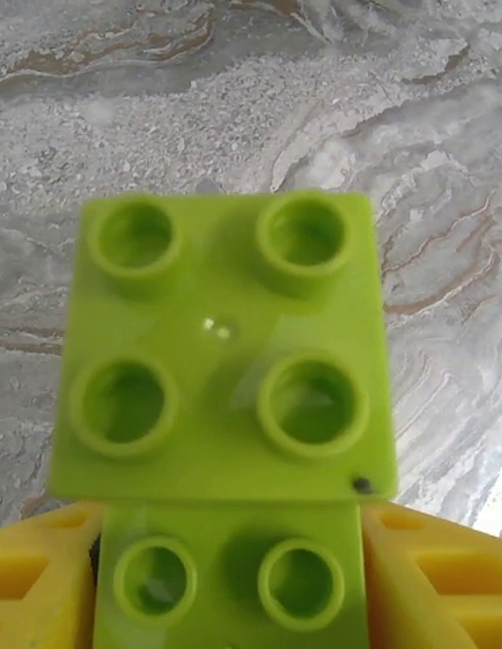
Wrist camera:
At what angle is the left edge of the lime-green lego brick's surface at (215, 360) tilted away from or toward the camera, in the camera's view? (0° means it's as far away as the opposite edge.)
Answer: 1° toward
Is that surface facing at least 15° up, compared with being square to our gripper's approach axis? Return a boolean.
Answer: true
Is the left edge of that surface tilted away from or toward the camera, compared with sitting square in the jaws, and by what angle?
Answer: 3° toward
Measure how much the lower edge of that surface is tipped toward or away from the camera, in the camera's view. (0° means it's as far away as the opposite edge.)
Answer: 5° toward
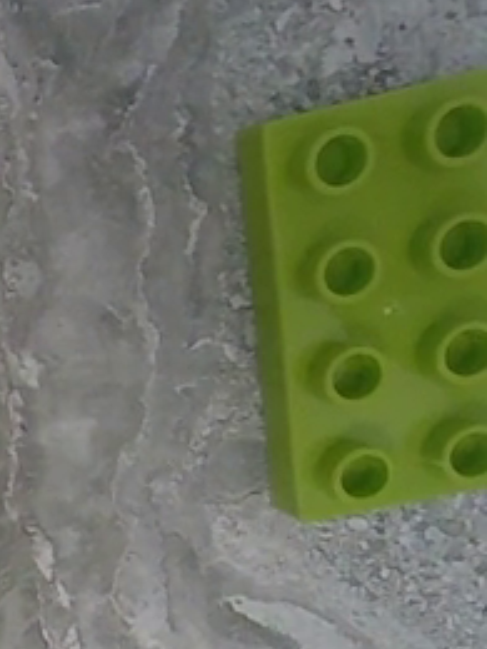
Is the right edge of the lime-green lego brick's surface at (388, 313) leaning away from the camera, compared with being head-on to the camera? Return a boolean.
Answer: true
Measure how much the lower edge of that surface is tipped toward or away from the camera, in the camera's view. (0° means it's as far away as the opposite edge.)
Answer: 6° away
